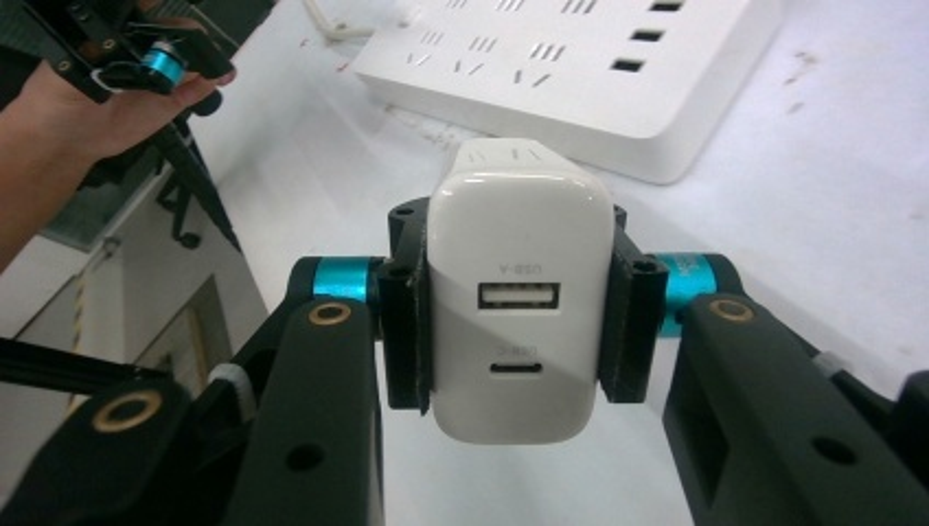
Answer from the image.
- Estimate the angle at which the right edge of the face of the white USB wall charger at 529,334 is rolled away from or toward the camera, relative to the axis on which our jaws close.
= toward by 1 degree
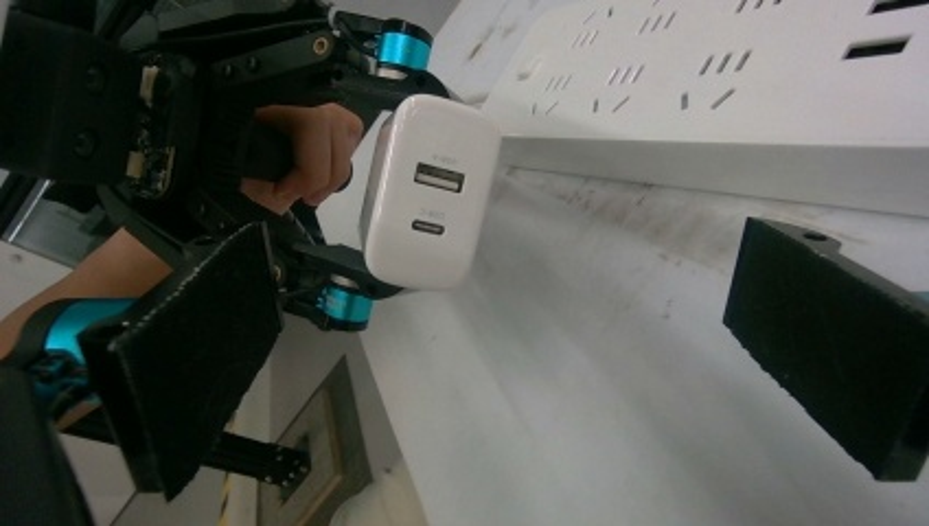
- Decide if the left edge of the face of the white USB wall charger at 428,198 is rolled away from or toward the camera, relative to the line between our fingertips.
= toward
